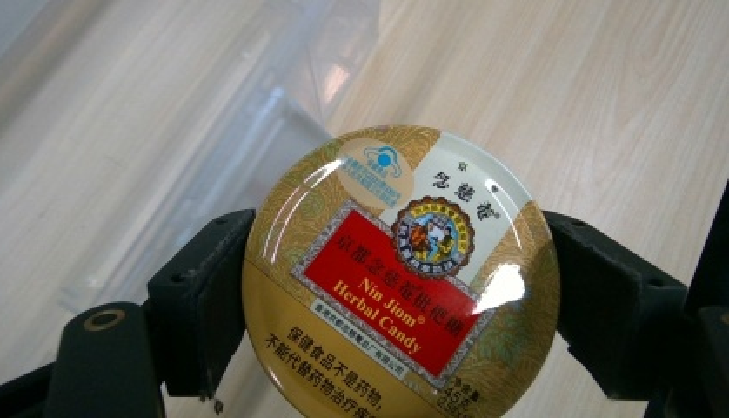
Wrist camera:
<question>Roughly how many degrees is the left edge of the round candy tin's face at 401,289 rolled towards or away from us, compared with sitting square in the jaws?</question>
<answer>Away from us by 1°.</answer>
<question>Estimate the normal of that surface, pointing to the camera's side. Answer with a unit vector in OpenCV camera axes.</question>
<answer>(0.00, -0.08, -1.00)</answer>
